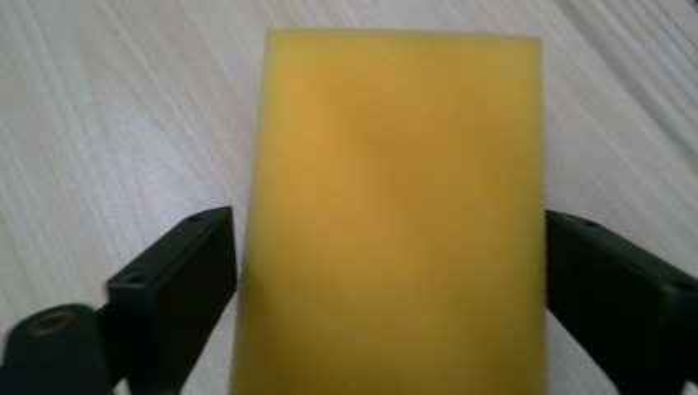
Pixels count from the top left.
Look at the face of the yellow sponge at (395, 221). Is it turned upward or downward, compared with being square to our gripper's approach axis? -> Up.
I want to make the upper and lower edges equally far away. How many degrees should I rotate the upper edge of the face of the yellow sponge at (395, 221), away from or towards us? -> Turn it towards us by 1°.
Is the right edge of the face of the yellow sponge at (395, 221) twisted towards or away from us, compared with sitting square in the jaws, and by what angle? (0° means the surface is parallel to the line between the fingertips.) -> Towards by 1°.
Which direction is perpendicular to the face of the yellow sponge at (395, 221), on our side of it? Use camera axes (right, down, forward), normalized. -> [-0.01, -0.08, -1.00]
